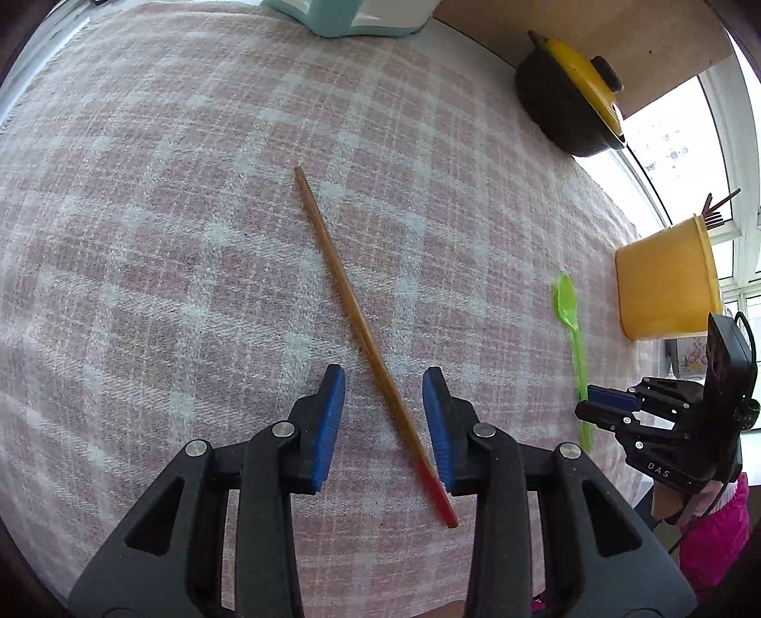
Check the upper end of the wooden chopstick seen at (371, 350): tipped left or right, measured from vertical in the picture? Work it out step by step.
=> Ends: upper (296, 166); lower (453, 527)
Result: Left.
